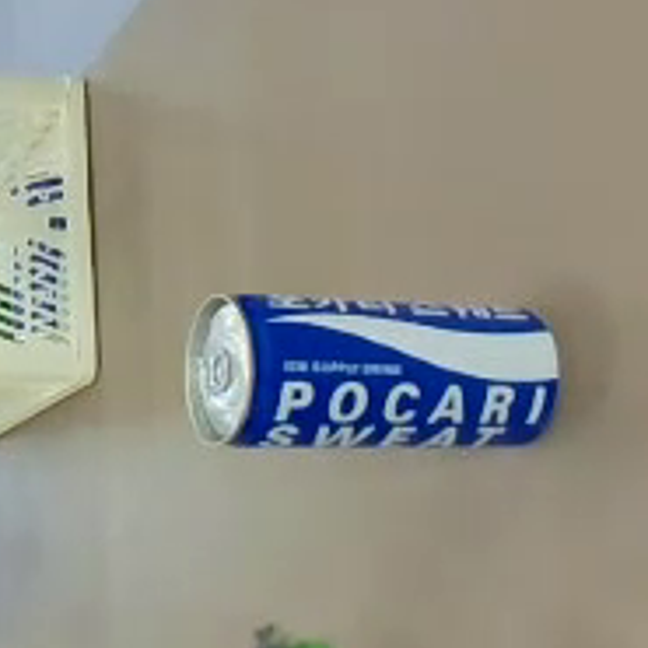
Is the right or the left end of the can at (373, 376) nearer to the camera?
Left

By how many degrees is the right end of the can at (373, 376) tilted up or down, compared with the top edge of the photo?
2 degrees down

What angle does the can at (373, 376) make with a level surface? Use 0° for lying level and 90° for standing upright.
87 degrees

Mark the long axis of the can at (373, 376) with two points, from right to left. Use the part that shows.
(559, 382) and (186, 370)

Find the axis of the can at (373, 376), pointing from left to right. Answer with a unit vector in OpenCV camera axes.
x=0.90, y=0.04, z=0.44

